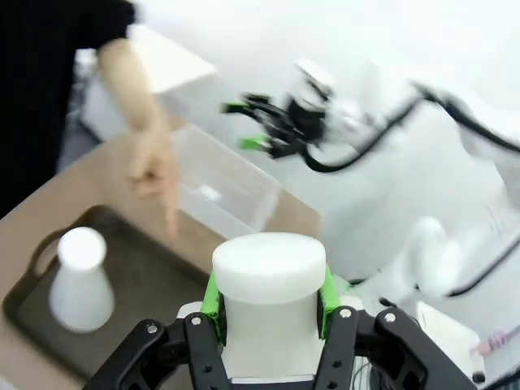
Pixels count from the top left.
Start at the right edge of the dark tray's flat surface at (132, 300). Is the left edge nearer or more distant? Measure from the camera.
nearer
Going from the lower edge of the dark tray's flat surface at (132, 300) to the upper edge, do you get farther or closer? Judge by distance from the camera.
farther
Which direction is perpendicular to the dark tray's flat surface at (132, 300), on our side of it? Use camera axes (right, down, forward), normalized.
[0.50, -0.65, -0.57]
